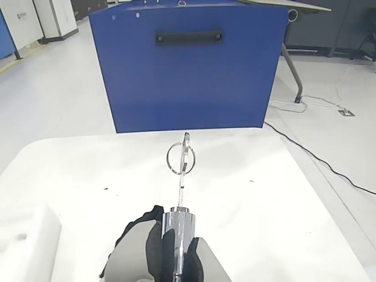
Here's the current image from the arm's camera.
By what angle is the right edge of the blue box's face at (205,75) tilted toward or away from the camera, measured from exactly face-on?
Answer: 5 degrees away from the camera
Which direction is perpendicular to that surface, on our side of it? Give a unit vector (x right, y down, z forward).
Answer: x=0.02, y=0.33, z=-0.94
